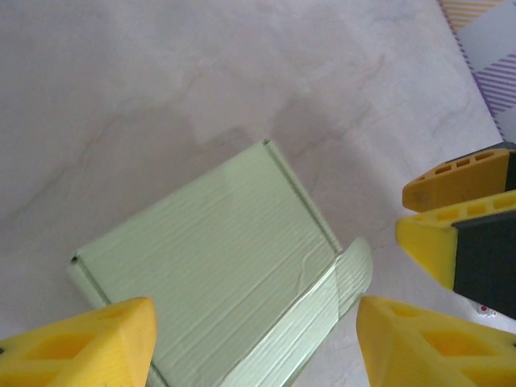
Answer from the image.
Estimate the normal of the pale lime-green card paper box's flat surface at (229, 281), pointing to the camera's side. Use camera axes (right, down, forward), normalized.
x=0.49, y=-0.27, z=-0.83
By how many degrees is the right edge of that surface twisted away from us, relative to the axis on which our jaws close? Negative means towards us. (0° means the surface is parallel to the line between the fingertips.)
29
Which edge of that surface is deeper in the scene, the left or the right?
the right edge
